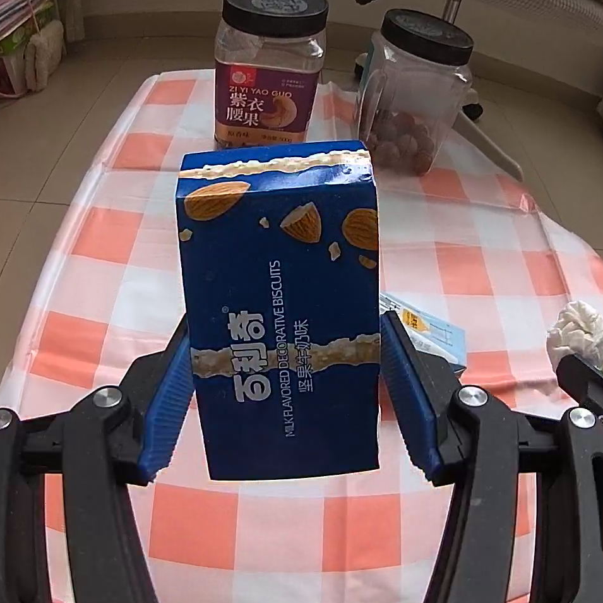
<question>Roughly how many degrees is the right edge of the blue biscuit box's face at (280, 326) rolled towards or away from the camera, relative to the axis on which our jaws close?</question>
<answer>0°</answer>
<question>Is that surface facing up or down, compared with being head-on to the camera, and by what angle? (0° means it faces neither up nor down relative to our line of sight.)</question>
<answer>down by 17°</answer>
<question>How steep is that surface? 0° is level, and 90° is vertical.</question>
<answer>41°</answer>
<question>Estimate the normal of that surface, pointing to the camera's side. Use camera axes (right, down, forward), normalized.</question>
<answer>(0.05, 0.23, -0.97)</answer>
